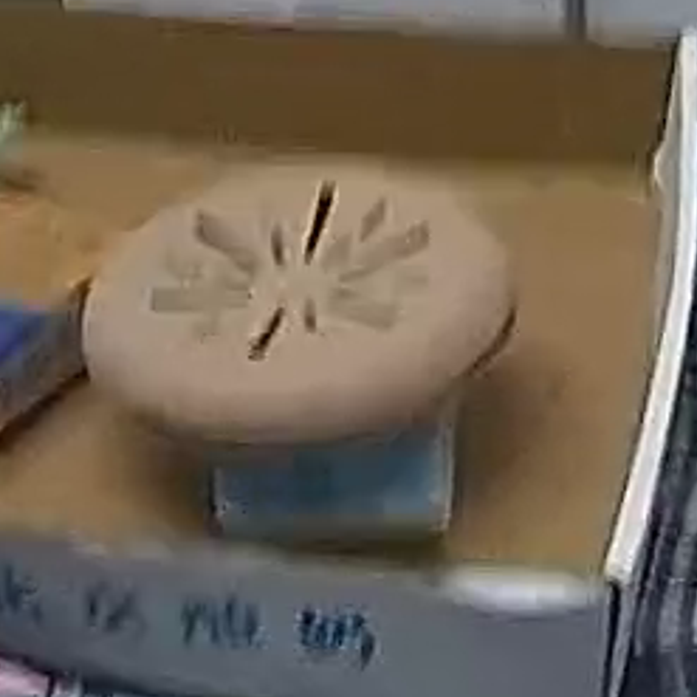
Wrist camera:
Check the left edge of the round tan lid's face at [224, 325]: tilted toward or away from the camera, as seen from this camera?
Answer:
away from the camera
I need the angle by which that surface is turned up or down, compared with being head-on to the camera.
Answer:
up by 53 degrees
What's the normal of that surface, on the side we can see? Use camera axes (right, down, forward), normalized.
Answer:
(-0.11, -0.78, -0.62)
